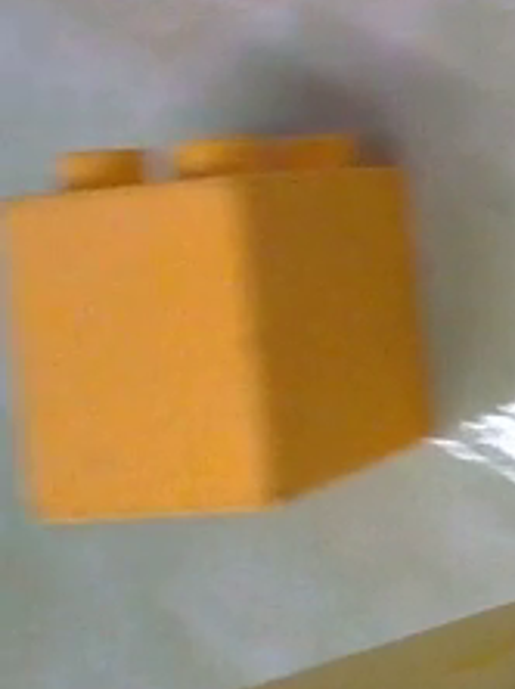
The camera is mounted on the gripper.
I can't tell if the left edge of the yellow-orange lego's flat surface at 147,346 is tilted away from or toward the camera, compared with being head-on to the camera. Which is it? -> away from the camera
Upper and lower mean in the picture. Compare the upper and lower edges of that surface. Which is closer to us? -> the upper edge
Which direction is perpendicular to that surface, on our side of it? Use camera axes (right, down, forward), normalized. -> (-0.62, 0.16, -0.77)
